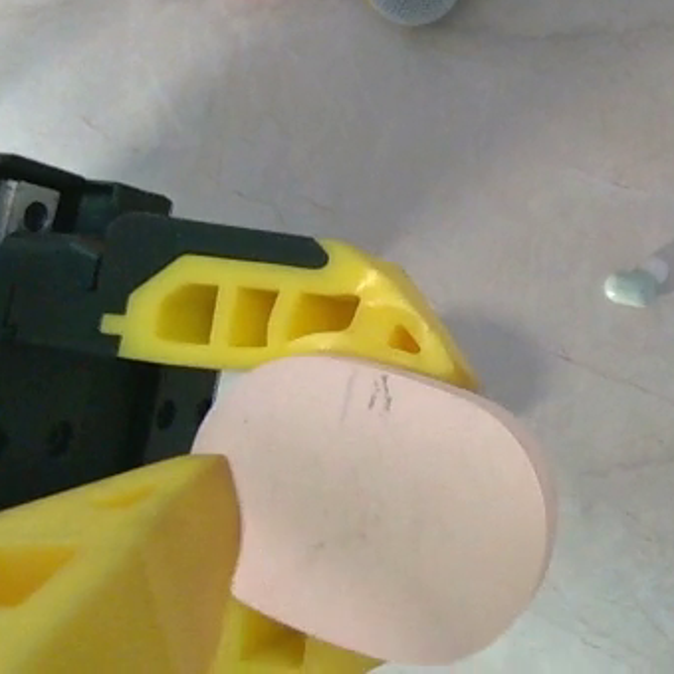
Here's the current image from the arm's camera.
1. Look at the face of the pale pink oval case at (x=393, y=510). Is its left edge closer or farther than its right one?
farther
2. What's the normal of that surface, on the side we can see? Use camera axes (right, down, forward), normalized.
(-0.44, -0.04, -0.90)
